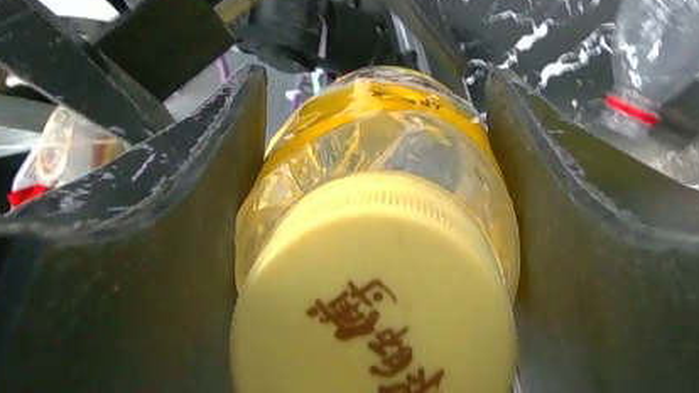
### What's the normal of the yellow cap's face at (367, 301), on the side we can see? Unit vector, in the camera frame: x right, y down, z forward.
(-0.08, 0.28, -0.96)

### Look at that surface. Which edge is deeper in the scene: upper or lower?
The lower edge.

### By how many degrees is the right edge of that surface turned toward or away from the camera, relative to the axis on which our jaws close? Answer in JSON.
{"direction": "toward", "degrees": 1}

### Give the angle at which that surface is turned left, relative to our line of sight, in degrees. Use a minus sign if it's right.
3

